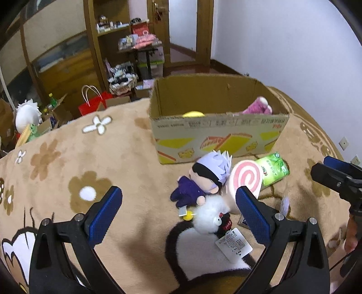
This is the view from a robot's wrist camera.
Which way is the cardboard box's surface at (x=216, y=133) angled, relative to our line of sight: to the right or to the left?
right
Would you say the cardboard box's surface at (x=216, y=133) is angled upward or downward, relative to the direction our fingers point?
down
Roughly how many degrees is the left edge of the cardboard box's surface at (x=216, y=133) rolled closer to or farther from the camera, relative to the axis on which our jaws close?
closer by 5°
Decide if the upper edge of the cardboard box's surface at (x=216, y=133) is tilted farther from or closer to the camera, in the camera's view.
closer
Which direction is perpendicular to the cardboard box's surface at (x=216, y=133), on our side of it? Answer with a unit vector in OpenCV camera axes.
(0.09, 0.79, -0.61)
